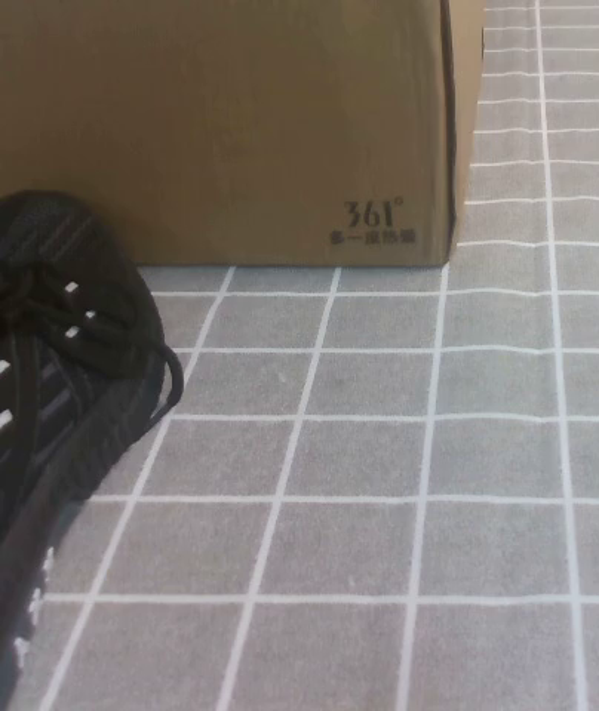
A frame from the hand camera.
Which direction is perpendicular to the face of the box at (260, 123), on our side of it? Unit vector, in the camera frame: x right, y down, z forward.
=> x=-0.18, y=0.68, z=-0.71
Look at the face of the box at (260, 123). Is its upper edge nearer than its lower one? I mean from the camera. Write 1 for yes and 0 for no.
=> 1
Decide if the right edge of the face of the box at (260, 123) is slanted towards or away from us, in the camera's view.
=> towards
